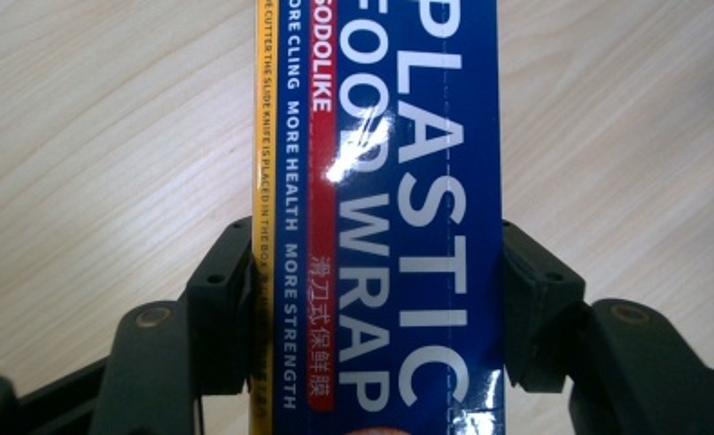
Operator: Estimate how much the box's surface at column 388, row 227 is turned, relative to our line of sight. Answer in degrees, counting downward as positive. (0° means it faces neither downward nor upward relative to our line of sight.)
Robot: -4
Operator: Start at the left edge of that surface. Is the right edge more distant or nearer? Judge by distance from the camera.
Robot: More distant
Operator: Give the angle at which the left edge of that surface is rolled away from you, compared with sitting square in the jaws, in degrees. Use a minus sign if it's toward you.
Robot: -3
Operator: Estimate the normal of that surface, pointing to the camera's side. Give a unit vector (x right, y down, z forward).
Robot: (0.12, -0.09, -0.99)
